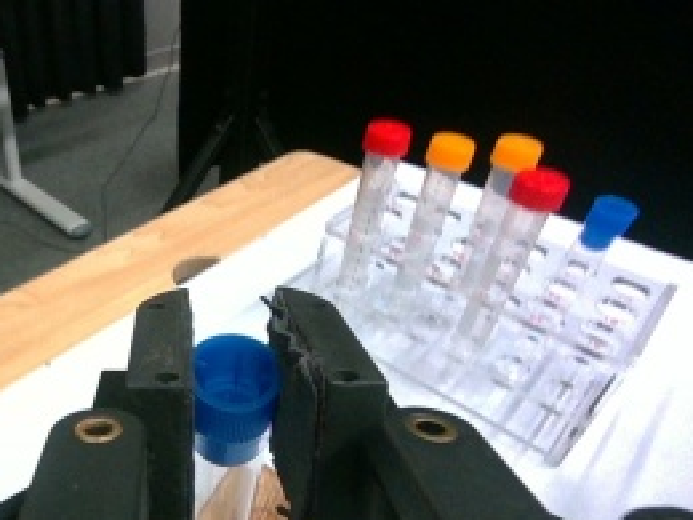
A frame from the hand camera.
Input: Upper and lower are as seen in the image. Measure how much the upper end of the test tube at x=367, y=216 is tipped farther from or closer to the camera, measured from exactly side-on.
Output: Closer to the camera by 26°
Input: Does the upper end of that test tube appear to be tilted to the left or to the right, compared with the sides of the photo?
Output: To the right
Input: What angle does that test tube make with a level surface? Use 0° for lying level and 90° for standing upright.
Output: 87°
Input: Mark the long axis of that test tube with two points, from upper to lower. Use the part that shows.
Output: x=391, y=120 and x=344, y=306
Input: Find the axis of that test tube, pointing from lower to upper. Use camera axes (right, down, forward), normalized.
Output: [0.19, -0.85, -0.49]
